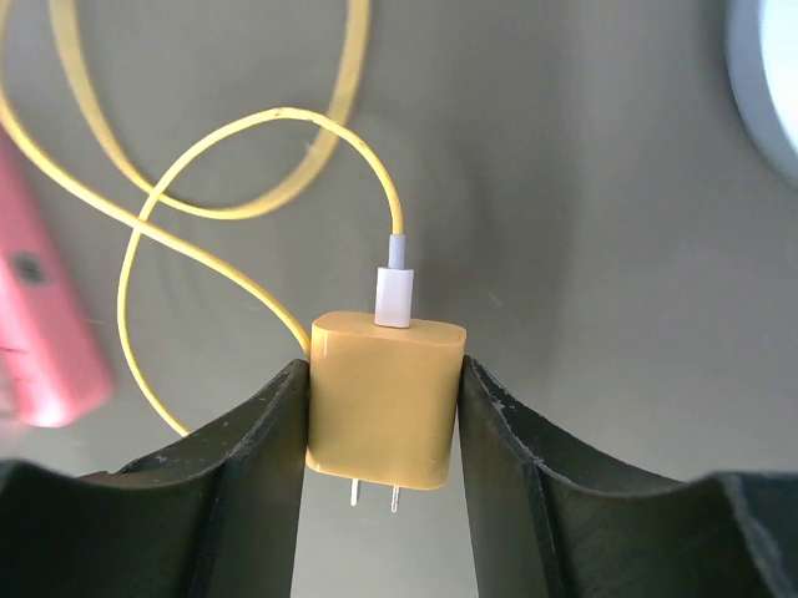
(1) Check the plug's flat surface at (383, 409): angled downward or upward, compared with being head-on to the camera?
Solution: Down.
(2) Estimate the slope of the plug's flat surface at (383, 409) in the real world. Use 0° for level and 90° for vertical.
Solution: 19 deg.
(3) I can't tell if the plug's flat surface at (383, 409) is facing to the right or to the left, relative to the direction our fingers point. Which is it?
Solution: Left.
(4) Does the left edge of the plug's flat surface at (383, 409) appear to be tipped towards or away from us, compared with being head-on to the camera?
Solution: Away.
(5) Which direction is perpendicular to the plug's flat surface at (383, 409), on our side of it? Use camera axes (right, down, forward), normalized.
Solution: (-0.11, 0.13, -0.99)
